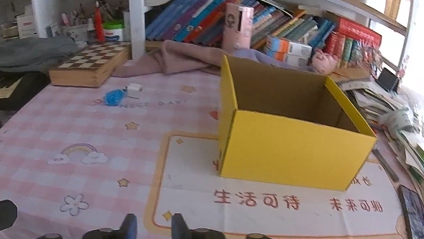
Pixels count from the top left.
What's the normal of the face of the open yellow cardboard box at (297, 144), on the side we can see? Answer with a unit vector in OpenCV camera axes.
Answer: [0.00, 0.56, -0.83]
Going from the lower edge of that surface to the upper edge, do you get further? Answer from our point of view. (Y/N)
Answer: N
